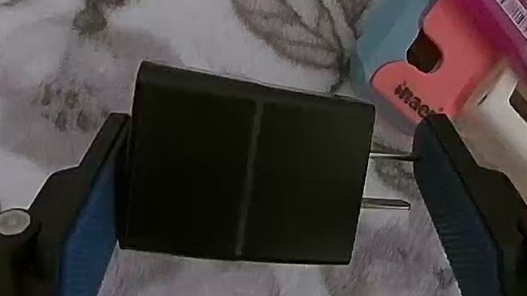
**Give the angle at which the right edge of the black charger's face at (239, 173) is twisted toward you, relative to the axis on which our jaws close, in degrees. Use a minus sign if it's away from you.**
-8

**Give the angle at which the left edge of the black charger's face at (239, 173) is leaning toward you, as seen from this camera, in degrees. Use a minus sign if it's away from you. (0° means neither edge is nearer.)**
5

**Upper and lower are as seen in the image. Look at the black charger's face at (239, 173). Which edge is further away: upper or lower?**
Lower.

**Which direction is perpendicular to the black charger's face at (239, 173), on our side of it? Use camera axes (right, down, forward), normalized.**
(0.13, 0.20, -0.97)

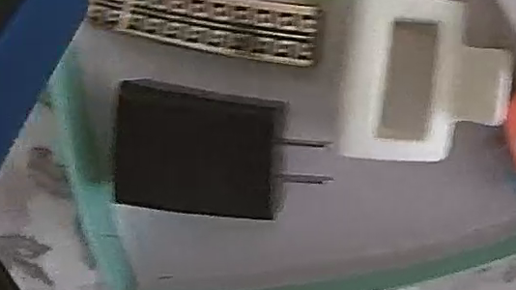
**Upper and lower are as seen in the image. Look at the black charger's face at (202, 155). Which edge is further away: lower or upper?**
Lower.

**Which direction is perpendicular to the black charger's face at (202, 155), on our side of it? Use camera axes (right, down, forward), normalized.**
(-0.15, 0.17, -0.97)

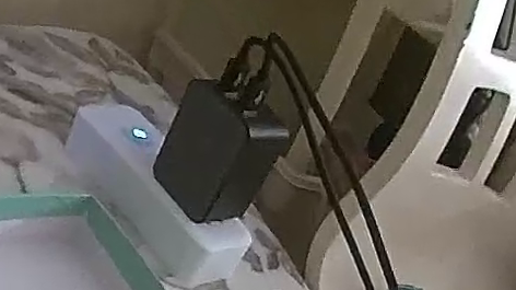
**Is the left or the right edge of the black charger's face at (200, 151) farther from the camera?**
Left.

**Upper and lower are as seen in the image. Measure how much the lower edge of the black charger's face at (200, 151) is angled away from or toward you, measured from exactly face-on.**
8 degrees away.

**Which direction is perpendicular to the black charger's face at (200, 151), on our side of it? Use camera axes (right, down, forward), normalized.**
(-0.55, 0.08, -0.83)

